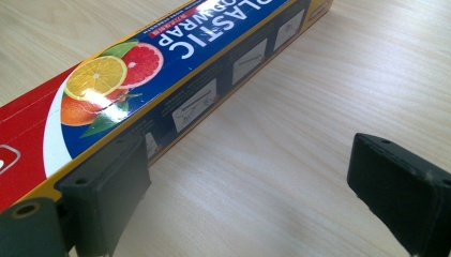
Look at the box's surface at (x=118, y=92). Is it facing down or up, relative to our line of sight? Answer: up
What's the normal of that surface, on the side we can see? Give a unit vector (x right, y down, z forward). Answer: x=-0.04, y=-0.53, z=-0.85
